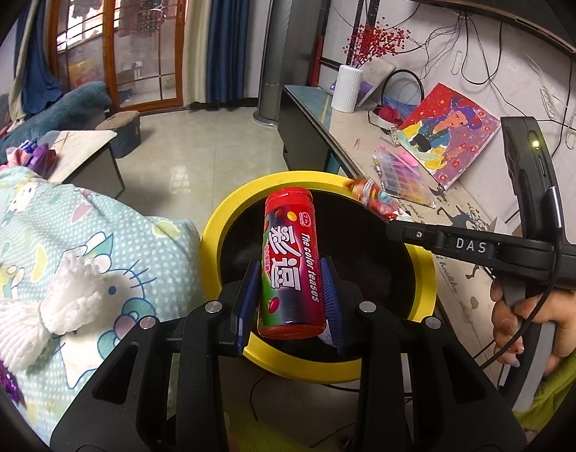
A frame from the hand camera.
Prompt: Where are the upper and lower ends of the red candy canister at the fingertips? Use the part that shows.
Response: (288, 187) and (291, 339)

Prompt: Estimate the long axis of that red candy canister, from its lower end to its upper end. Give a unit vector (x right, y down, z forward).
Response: (-0.01, -0.78, 0.63)

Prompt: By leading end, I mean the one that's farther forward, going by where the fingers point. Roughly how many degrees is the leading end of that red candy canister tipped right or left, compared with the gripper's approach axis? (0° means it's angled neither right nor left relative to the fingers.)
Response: 0 degrees.

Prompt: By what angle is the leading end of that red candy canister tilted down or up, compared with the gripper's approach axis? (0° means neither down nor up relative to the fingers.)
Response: 32 degrees up.

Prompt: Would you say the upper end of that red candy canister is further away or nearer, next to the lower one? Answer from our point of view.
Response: Further away.

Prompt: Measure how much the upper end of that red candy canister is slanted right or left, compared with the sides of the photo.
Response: 1 degree left.

